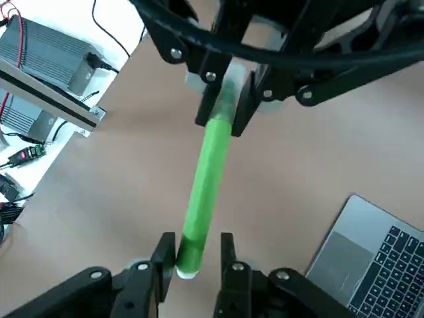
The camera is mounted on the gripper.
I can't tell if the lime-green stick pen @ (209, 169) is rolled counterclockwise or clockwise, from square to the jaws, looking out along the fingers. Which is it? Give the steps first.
Ends: upper (234, 62); lower (184, 278)
Axis, lower to upper (right, down, forward): x=0.23, y=-0.97, z=0.10
Fingers: x=0.02, y=-0.11, z=0.99
Result: Clockwise
